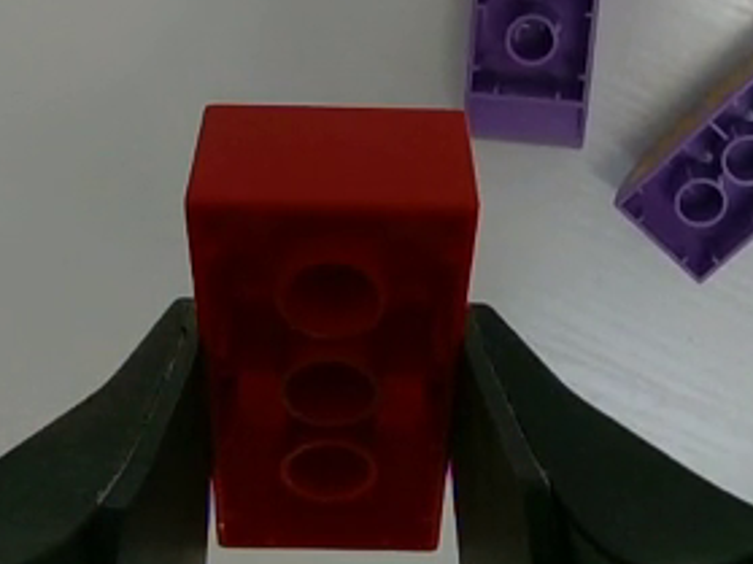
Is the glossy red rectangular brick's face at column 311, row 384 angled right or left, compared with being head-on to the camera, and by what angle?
0 degrees
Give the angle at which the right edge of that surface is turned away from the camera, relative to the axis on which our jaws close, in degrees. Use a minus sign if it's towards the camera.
1
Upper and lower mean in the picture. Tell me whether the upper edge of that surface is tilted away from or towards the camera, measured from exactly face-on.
towards
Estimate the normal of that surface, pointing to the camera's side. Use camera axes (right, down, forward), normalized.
(0.04, 0.64, -0.77)
